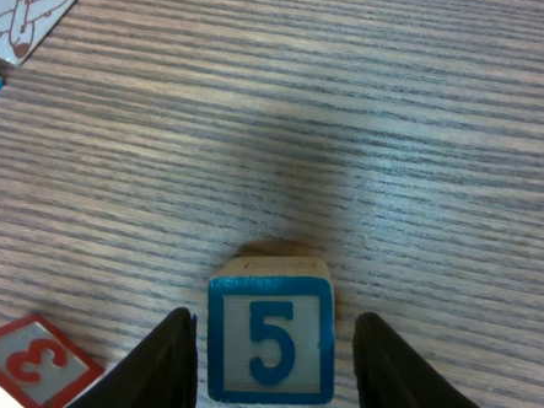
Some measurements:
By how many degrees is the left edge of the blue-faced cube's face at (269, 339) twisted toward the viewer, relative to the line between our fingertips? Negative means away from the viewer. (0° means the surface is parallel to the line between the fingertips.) -1
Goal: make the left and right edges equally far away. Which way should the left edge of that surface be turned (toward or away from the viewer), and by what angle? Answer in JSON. {"turn": "toward", "degrees": 4}
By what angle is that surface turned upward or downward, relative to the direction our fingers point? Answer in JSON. {"direction": "up", "degrees": 28}
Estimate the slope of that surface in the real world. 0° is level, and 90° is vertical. 2°
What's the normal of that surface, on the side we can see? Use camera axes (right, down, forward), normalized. x=-0.06, y=-0.02, z=-1.00
